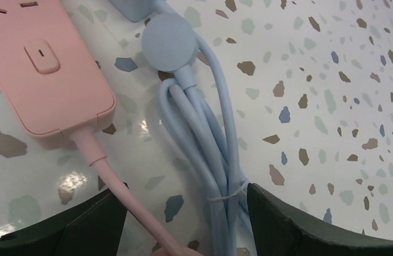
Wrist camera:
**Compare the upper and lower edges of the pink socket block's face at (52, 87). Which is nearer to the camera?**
lower

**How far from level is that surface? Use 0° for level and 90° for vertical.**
3 degrees

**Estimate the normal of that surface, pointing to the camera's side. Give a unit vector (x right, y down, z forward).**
x=0.34, y=-0.33, z=-0.88

